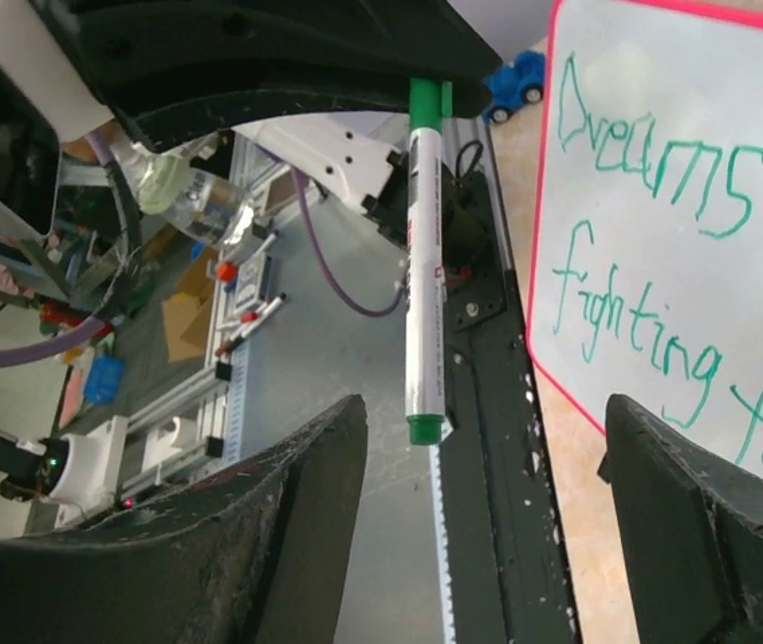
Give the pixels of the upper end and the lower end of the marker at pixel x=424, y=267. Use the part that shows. x=425, y=80 and x=425, y=444
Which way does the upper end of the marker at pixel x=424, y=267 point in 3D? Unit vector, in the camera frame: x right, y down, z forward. x=0.03, y=-0.94, z=0.35
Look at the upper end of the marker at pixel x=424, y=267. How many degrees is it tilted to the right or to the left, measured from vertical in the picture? 0 degrees
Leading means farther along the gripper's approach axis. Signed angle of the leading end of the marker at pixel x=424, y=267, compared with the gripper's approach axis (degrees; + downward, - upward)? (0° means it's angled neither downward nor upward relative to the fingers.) -20
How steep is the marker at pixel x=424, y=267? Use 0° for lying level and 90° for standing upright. 6 degrees
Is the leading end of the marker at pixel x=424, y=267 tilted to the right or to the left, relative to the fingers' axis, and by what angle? 3 degrees to the left
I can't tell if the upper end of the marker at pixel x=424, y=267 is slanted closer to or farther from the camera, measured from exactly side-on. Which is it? farther from the camera
